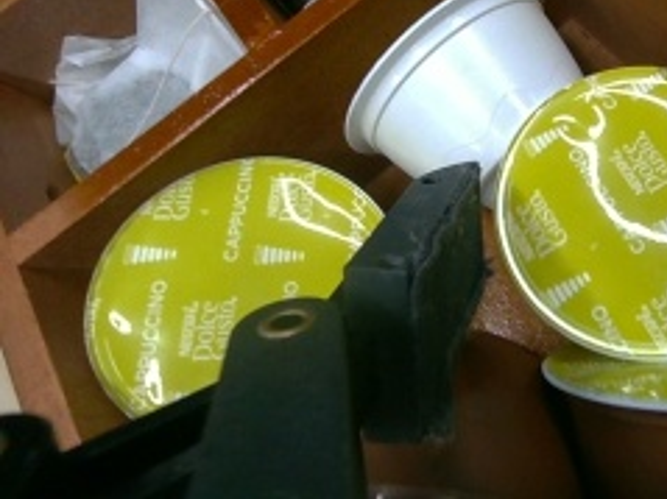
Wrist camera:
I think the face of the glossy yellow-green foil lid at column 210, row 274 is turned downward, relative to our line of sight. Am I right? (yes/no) No.
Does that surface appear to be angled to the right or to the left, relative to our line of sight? To the left.
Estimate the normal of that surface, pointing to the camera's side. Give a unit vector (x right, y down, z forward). [-0.13, -0.21, -0.97]
